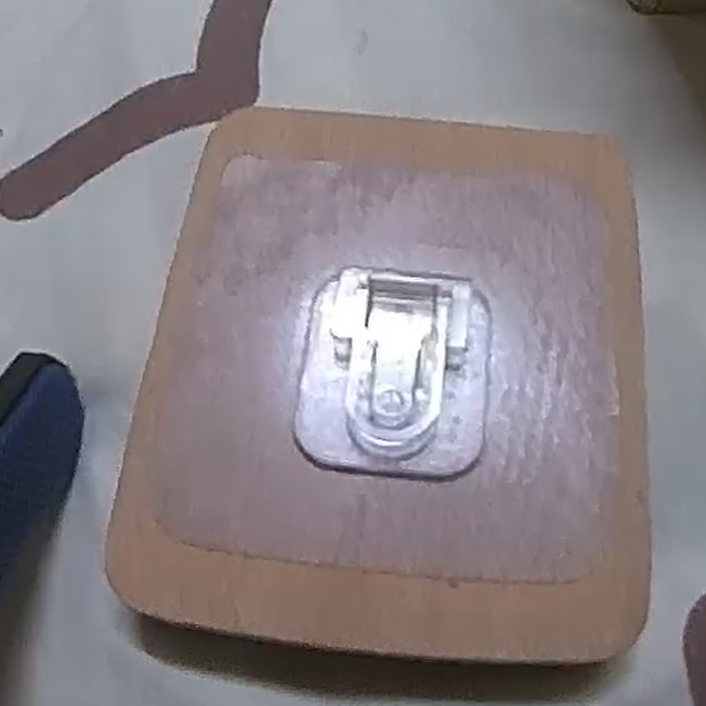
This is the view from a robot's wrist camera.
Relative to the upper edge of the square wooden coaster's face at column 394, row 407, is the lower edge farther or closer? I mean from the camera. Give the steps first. Normal (right, down, forward): x=-0.03, y=-0.37, z=-0.93
Result: closer
